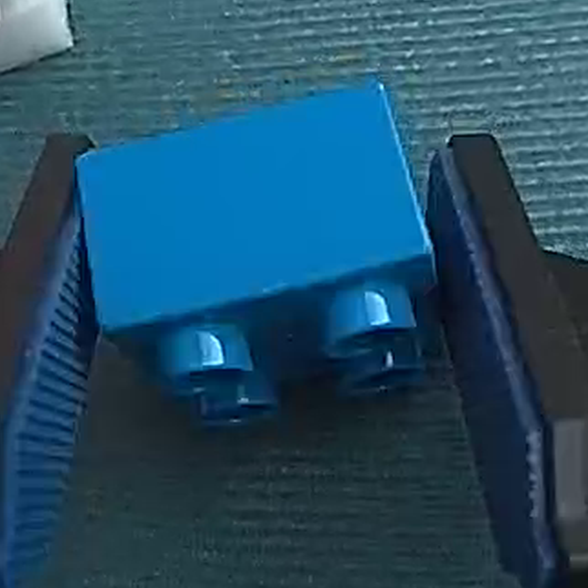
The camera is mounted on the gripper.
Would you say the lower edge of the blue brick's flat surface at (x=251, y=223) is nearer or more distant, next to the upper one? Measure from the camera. Nearer.
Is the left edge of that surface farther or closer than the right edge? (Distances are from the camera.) Farther.
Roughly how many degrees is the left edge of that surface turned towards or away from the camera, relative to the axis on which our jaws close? 12 degrees away.
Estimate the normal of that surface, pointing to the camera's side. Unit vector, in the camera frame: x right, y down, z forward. x=-0.18, y=-0.31, z=-0.93
